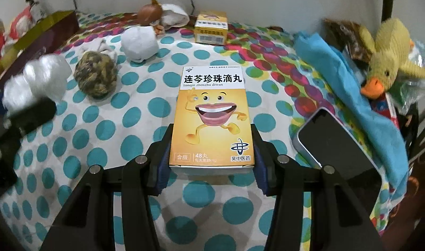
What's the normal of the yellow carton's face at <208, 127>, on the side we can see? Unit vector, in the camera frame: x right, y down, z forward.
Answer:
x=-0.01, y=-0.46, z=-0.89
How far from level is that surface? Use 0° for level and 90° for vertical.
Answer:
7 deg
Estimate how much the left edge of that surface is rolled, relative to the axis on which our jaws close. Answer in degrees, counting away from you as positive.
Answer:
1
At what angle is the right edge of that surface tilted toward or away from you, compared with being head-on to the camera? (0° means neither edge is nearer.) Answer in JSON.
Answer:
{"direction": "toward", "degrees": 2}
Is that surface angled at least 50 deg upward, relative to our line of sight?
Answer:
no
